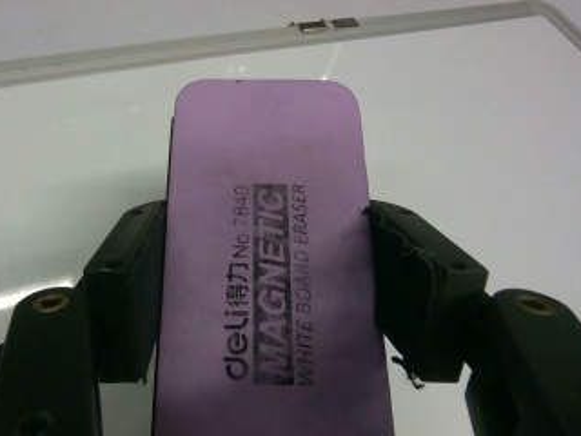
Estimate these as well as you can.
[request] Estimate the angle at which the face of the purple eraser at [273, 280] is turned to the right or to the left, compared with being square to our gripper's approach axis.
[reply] 0 deg
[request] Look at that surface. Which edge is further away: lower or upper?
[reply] the upper edge
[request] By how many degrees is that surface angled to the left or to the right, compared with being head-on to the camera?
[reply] to the right by 6 deg
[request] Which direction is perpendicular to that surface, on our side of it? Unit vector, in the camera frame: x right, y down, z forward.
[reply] x=0.15, y=-0.33, z=-0.93
